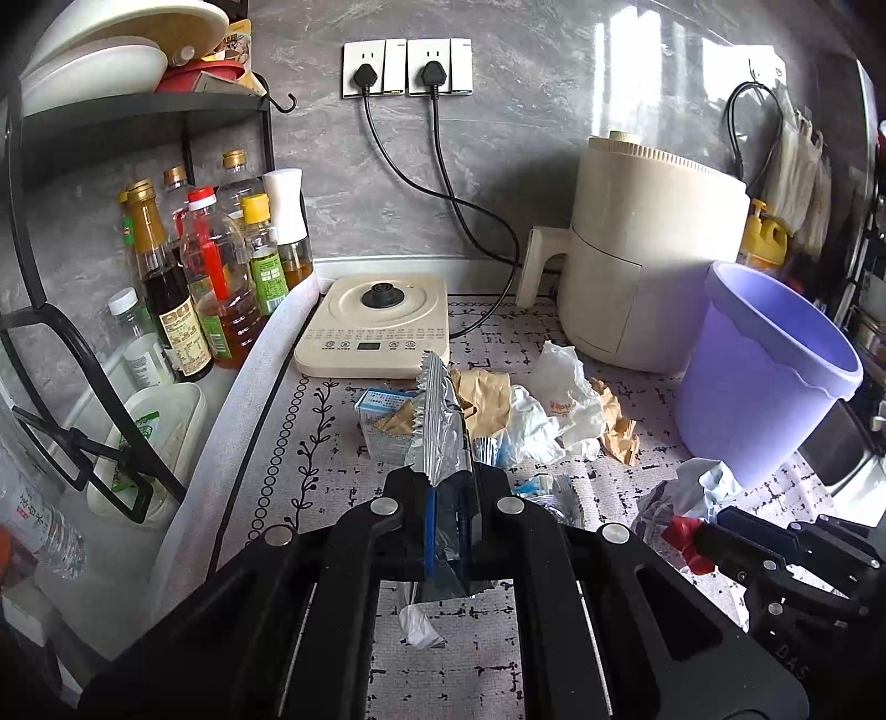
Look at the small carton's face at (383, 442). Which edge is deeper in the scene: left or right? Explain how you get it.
Normal (right, down, forward): (-0.20, 0.59, -0.78)
Result: Left
